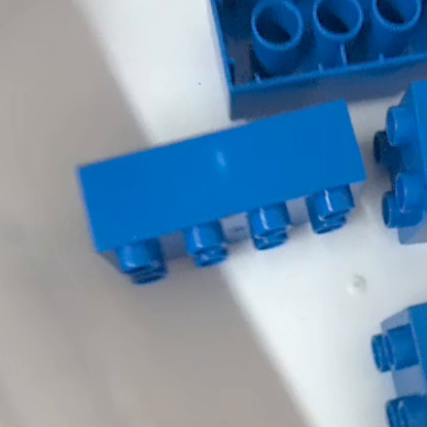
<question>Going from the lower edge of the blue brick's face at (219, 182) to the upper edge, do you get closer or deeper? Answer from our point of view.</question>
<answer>Deeper.</answer>
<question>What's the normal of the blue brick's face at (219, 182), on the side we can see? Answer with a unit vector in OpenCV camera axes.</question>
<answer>(-0.06, -0.21, -0.98)</answer>
